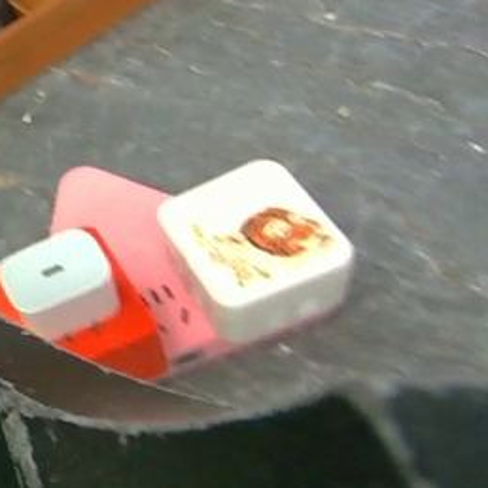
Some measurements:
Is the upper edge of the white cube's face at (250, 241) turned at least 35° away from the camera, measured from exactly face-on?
no
